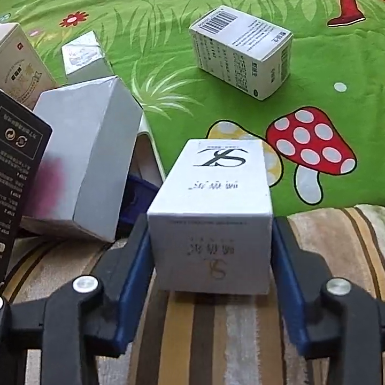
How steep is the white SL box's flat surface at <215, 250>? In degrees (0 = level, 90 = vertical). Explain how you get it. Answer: Normal (right, down, forward): (-0.19, 0.45, -0.88)
Up: (-0.21, -0.41, -0.89)
Result: 51 degrees
